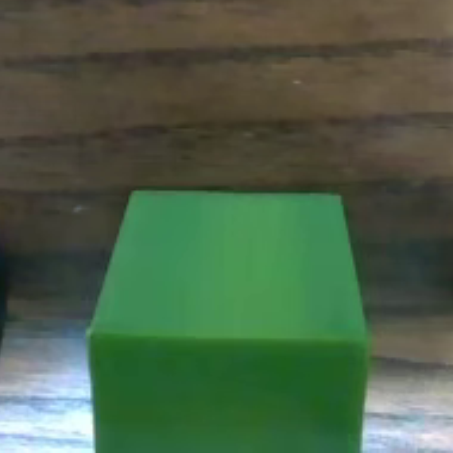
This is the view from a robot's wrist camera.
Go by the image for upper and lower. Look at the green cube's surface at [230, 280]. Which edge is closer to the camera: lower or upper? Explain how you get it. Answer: Normal (right, down, forward): x=0.03, y=-0.83, z=-0.56
Result: The lower edge
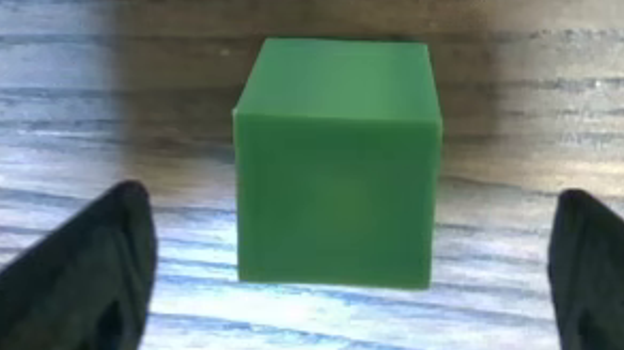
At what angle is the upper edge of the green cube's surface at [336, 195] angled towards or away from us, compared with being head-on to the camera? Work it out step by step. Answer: Normal (right, down, forward): x=-0.06, y=0.47, z=-0.88
Result: 30° towards us
